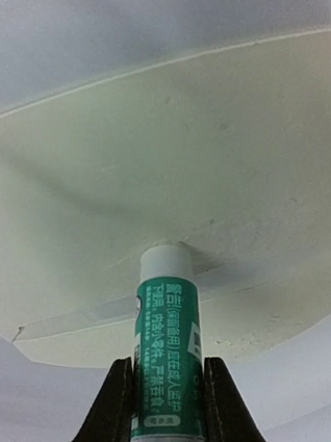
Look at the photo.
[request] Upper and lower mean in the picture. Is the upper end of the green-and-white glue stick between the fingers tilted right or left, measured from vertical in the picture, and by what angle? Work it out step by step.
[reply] Ends: upper column 163, row 244; lower column 172, row 441
Result: 2 deg left
